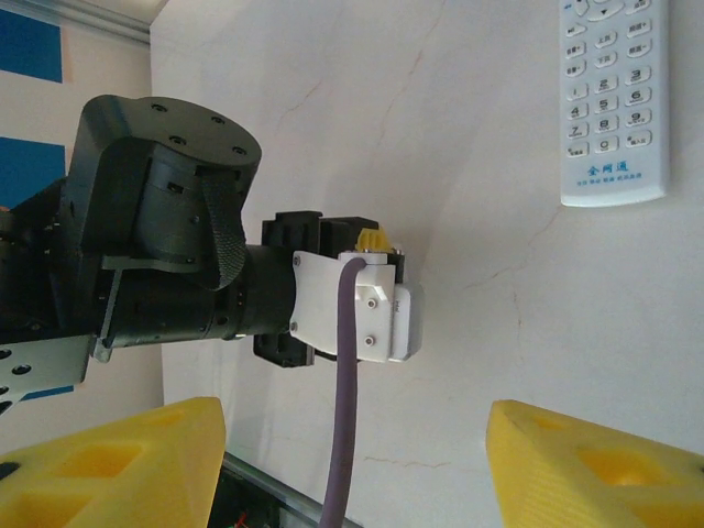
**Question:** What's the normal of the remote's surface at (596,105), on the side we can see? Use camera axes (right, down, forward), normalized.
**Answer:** (-0.76, 0.00, -0.65)

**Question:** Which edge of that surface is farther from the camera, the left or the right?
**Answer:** the left edge

